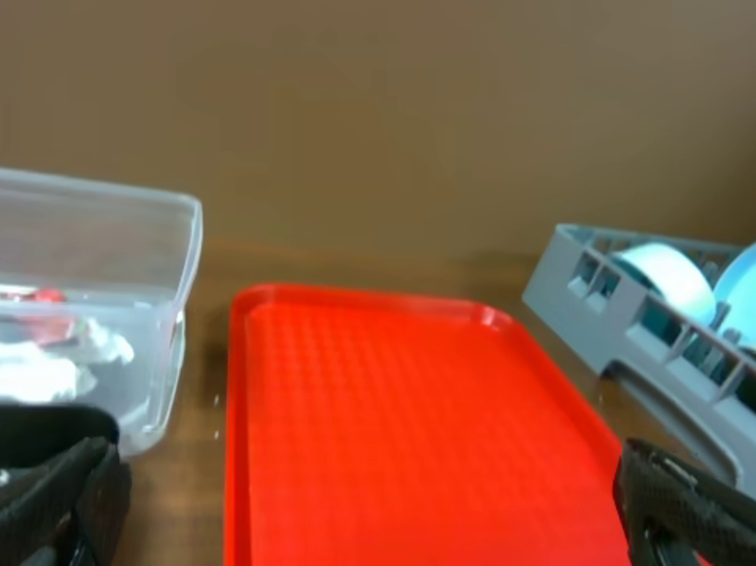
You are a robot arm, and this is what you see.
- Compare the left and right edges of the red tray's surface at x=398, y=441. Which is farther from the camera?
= the right edge
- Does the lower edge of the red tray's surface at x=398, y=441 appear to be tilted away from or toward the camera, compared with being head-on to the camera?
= toward the camera
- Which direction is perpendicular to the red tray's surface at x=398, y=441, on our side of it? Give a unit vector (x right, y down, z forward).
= x=0.23, y=-0.87, z=-0.44
